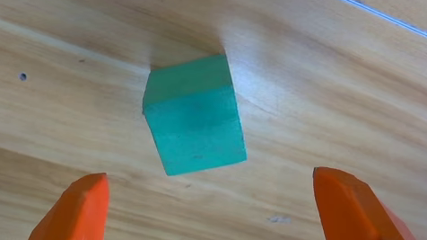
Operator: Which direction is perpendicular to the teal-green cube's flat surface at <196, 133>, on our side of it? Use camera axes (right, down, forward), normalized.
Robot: (0.06, 0.47, -0.88)
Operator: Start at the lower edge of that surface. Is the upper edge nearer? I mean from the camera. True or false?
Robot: True
